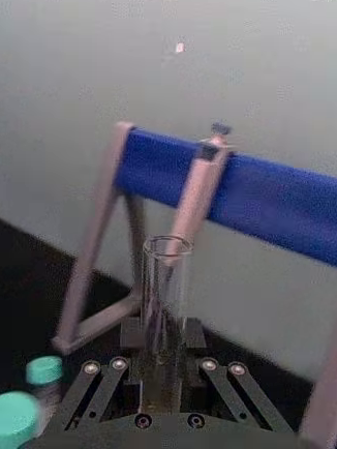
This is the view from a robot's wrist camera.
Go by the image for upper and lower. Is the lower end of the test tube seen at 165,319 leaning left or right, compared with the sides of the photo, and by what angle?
2° left.
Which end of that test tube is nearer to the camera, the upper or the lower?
Upper.
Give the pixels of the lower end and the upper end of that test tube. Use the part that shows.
161,413 and 168,236
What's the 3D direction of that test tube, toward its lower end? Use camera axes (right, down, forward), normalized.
x=-0.04, y=0.96, z=0.28
